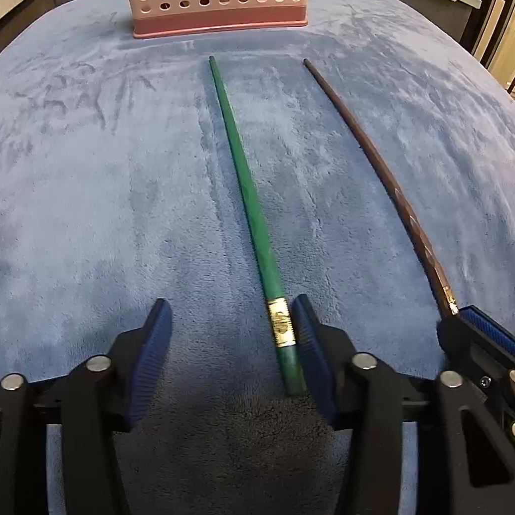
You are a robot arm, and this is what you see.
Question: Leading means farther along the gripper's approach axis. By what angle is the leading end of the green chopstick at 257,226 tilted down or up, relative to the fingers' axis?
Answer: up by 42 deg

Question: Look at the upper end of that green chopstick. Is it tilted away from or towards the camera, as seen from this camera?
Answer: away from the camera

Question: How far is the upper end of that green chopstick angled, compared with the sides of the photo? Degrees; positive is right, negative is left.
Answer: -14

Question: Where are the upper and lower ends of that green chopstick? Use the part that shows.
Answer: 210,56 and 297,396

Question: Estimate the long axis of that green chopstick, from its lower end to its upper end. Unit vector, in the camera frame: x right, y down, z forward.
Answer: (-0.21, -0.89, 0.41)

